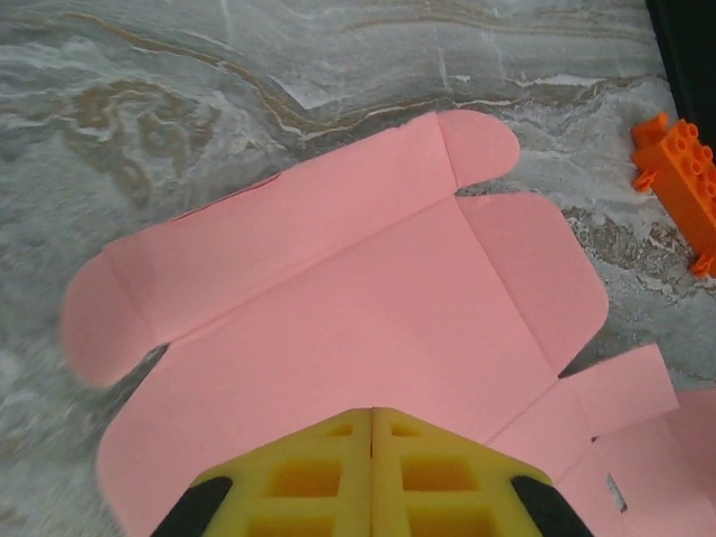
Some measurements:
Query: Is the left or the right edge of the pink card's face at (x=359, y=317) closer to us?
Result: left
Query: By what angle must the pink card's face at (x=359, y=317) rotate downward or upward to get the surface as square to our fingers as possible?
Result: turn it down by 36 degrees
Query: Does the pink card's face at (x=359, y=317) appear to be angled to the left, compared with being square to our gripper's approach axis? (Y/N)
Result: N
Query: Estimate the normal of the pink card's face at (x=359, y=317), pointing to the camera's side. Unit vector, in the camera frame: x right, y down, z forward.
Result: x=0.35, y=-0.17, z=-0.92
